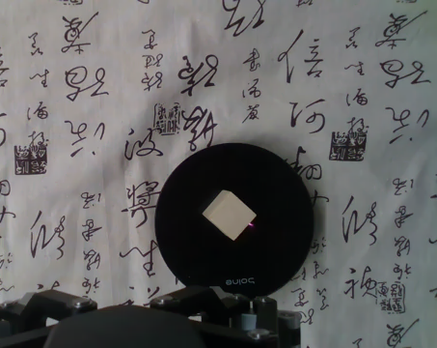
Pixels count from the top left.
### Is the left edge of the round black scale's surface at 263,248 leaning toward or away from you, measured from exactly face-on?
toward

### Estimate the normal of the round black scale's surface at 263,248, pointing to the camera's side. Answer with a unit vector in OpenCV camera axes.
x=0.25, y=0.06, z=-0.97

